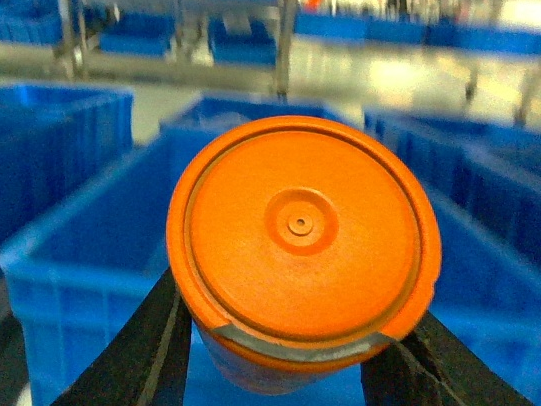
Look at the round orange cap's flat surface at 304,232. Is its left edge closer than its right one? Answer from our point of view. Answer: Yes
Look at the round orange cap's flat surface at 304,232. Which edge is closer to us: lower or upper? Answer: Lower
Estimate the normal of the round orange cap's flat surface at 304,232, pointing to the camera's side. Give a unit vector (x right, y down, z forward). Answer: (0.09, -0.22, -0.97)
